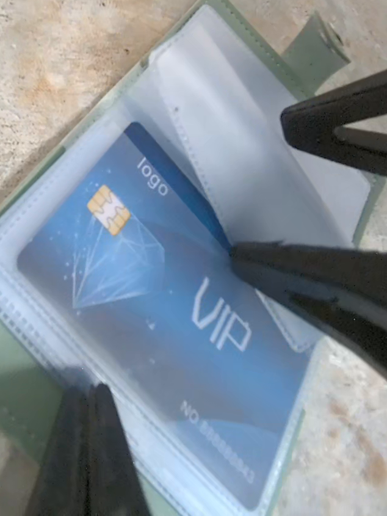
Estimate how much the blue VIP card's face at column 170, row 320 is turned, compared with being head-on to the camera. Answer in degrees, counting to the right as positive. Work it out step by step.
Normal (right, down, forward): (0.62, -0.14, -0.77)
Result: 35
